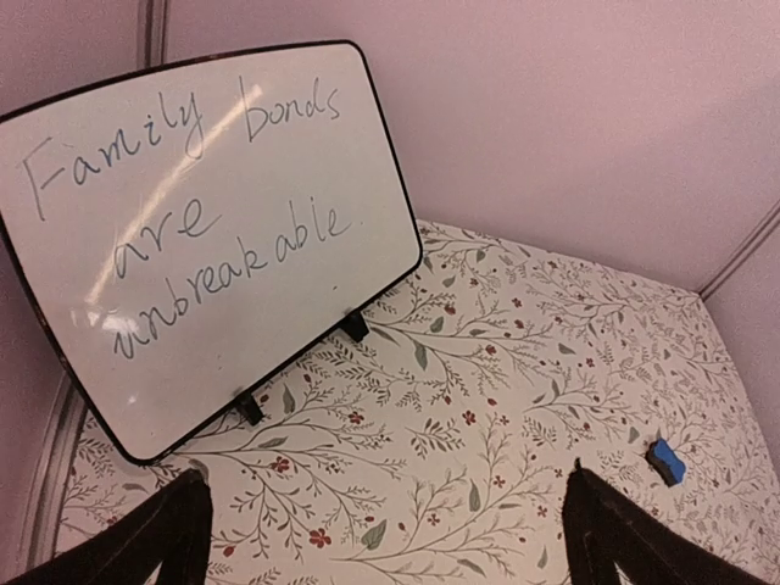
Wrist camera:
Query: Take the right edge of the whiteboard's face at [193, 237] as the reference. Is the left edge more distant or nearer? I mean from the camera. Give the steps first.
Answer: Normal (right, down, forward): (0.74, 0.05, -0.67)
Result: nearer
